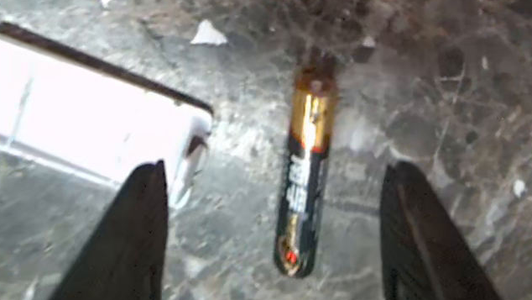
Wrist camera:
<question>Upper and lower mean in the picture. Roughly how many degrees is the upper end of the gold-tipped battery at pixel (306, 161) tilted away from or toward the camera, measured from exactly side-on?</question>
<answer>Toward the camera by 32°</answer>
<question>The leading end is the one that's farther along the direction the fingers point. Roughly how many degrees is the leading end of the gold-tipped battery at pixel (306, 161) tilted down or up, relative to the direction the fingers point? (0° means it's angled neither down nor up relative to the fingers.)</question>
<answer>Up by 70°</answer>
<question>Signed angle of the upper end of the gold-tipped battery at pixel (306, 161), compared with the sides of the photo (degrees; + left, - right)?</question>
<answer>-7</answer>
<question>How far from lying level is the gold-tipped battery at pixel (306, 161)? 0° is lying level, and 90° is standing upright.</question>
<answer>0°</answer>
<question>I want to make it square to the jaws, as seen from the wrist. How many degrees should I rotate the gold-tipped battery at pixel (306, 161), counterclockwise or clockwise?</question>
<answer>Turn it counterclockwise by 7°</answer>
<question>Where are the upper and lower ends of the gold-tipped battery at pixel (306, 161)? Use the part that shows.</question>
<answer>(318, 59) and (292, 277)</answer>
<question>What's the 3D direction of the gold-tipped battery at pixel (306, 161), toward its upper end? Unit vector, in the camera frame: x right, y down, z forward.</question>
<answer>[0.11, -0.85, -0.51]</answer>
